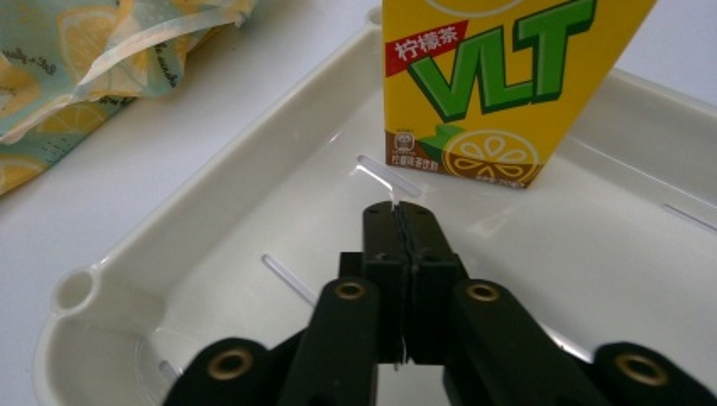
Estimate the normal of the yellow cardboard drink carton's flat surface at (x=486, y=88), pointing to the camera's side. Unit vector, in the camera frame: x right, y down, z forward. x=-0.26, y=0.84, z=-0.47
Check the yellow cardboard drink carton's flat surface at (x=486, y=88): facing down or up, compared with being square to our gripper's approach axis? down
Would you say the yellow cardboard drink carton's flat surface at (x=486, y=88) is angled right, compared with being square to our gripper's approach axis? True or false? false
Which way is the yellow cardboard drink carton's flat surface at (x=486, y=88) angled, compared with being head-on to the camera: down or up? down
